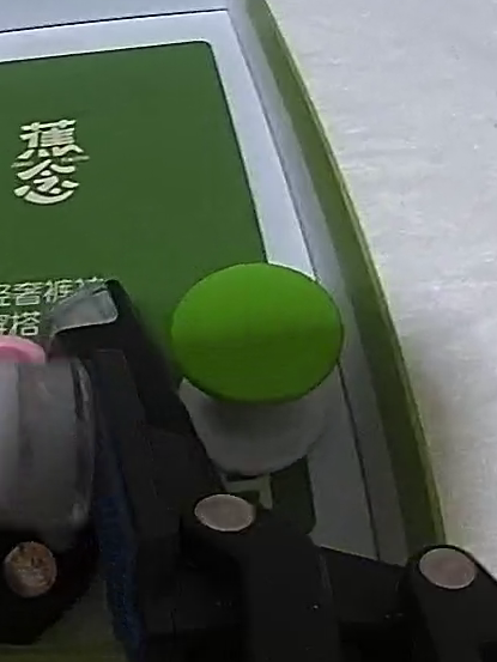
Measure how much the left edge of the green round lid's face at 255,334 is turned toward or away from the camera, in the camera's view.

Toward by 2 degrees.

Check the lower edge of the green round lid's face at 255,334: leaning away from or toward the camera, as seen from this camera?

Toward.

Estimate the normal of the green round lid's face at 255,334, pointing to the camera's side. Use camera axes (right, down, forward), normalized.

[0.02, -0.59, -0.81]

